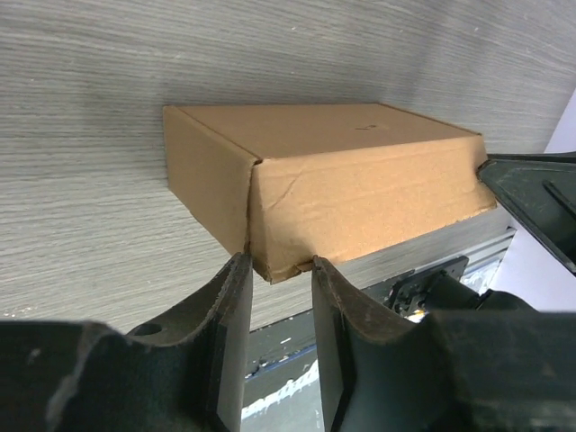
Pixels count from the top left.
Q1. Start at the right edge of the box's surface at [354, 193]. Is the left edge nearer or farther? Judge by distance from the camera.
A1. nearer

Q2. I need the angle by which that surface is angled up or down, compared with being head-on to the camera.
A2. down by 3°

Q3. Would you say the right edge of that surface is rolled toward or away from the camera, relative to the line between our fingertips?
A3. away from the camera

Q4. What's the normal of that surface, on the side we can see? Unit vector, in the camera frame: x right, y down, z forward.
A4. [0.58, 0.08, -0.81]

